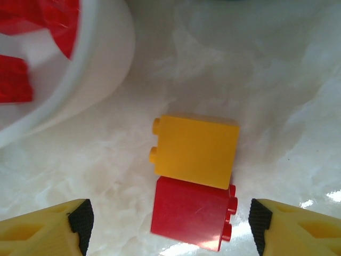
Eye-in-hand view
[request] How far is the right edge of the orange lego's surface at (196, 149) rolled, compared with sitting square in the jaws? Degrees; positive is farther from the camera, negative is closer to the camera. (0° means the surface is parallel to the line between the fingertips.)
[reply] -13
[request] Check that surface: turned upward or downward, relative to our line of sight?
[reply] down
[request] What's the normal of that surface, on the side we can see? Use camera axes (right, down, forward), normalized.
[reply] [-0.23, 0.15, -0.96]
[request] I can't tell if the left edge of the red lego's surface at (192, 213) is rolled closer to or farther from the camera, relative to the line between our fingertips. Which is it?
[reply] farther
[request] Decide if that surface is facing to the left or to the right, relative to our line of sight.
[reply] left
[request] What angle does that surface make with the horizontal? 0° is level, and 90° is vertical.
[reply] 1 deg
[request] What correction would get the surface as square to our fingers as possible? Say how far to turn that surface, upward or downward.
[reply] turn it 17 deg down
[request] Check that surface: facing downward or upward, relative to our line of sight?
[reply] down
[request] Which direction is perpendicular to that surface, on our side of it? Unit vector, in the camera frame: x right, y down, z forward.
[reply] [-0.22, 0.14, -0.97]
